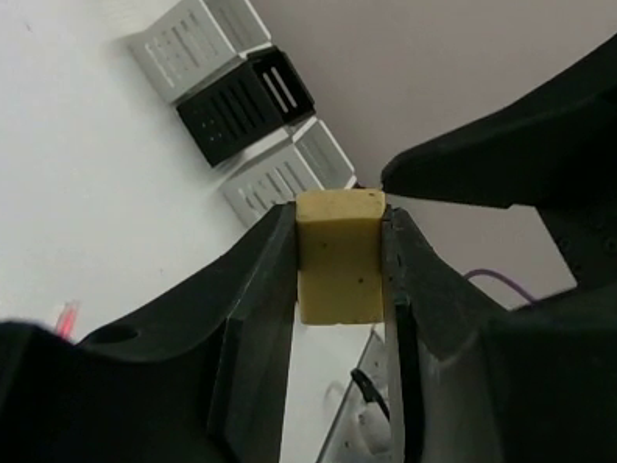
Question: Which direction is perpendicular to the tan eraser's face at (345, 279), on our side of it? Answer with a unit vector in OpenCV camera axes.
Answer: [0.02, 0.55, -0.84]

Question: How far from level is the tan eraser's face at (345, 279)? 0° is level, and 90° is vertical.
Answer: 75°

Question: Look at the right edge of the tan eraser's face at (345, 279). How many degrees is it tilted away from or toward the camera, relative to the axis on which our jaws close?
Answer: Away from the camera by 5°

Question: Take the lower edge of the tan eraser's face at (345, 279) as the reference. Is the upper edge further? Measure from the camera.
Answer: No

